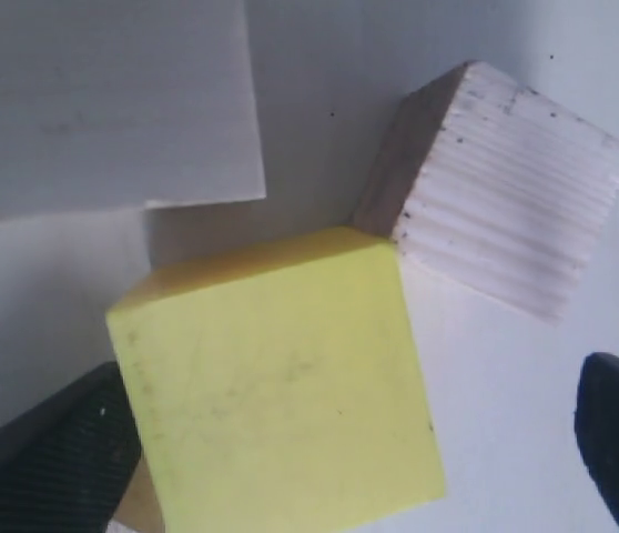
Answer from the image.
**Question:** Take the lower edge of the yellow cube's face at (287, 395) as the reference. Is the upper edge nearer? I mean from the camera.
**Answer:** yes

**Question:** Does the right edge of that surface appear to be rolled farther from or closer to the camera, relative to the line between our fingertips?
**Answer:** farther

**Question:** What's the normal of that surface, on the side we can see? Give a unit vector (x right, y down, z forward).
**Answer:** (0.14, 0.13, -0.98)

